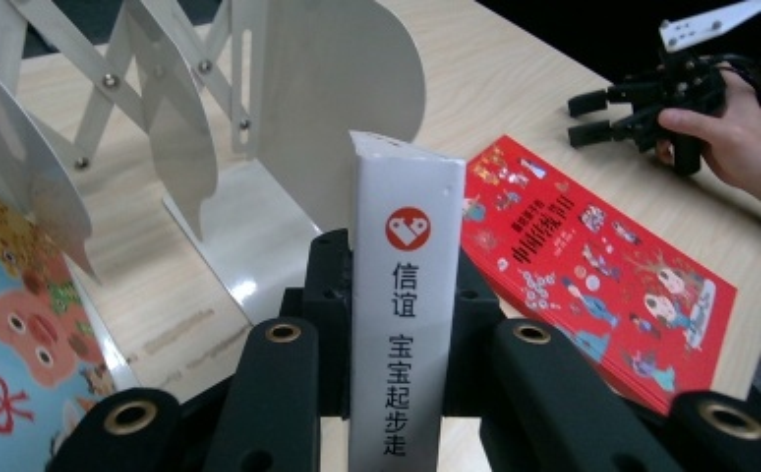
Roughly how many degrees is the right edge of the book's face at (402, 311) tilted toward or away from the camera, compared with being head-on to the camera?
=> 7° away
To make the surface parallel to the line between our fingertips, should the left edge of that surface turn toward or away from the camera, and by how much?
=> Turn it 1° toward the camera
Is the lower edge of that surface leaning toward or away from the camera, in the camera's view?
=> Away
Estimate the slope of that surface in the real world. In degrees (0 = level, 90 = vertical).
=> 55°
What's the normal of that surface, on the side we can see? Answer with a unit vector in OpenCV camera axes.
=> x=0.07, y=0.26, z=-0.96
